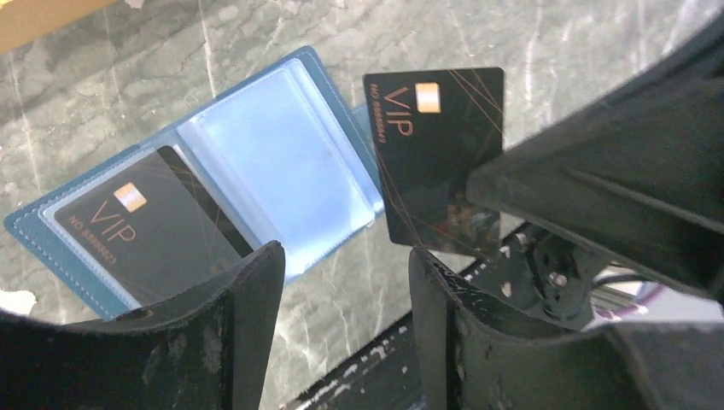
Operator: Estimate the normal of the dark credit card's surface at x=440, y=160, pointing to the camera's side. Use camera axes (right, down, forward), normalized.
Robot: (-0.47, 0.47, -0.75)
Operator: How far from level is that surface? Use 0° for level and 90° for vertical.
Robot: 58 deg.
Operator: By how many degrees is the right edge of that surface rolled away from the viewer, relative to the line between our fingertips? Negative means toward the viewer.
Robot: -28
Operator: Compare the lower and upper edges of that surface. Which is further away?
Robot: Lower.
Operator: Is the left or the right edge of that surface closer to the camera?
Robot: Right.
